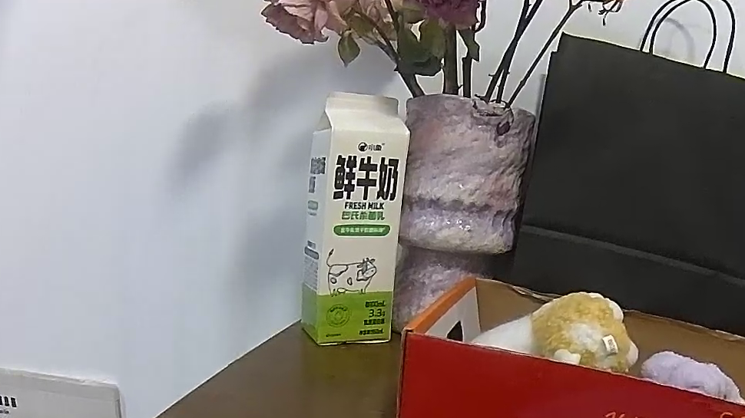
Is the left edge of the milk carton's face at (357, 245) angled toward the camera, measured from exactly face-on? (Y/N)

Y

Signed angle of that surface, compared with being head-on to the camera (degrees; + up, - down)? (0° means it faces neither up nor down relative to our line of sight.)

-8

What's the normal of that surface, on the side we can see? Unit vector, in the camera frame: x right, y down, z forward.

x=0.33, y=0.07, z=-0.94

